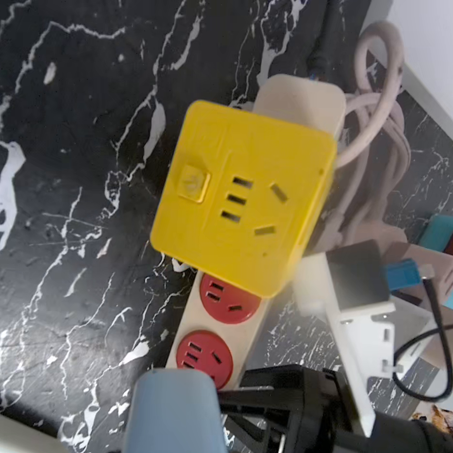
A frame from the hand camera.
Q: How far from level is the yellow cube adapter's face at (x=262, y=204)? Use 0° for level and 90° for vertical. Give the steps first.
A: Normal (right, down, forward): [-0.20, -0.05, -0.98]
Up: [0.62, 0.25, -0.74]
Result: 54 degrees.
